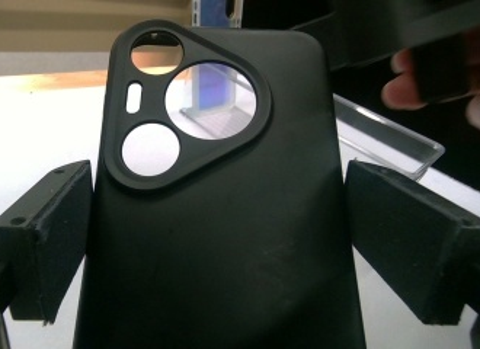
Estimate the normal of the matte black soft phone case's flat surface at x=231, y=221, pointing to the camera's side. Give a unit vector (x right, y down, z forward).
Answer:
x=0.17, y=-0.24, z=-0.96
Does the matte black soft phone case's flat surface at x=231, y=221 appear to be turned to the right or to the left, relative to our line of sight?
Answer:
To the right.
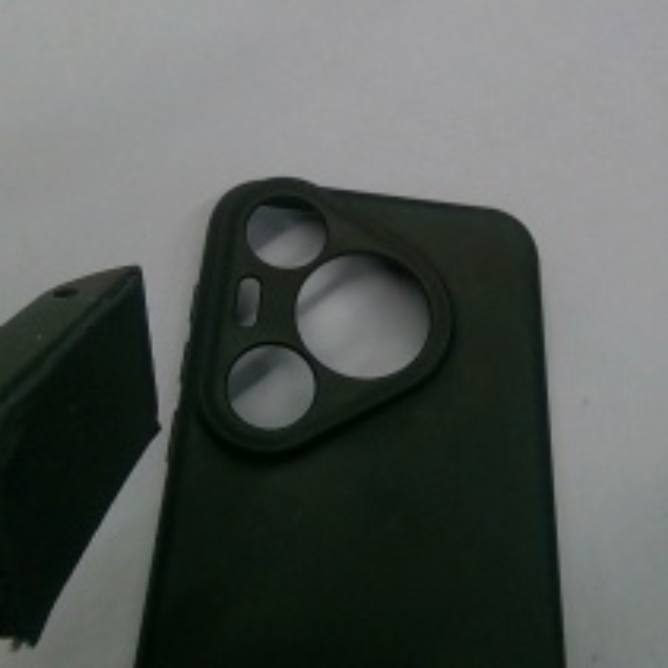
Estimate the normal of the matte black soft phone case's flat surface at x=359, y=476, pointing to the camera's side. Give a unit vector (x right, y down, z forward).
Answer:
x=0.09, y=-0.34, z=-0.94
